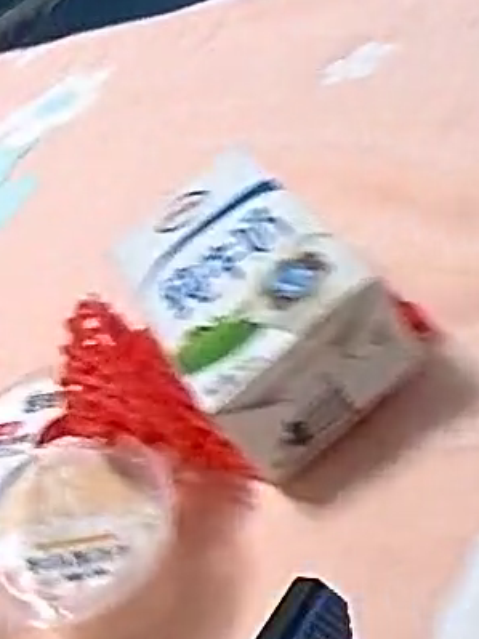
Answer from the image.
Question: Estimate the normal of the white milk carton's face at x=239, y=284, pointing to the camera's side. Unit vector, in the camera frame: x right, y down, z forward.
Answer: [-0.49, -0.63, -0.61]

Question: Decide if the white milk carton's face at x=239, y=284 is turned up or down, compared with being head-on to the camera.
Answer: up

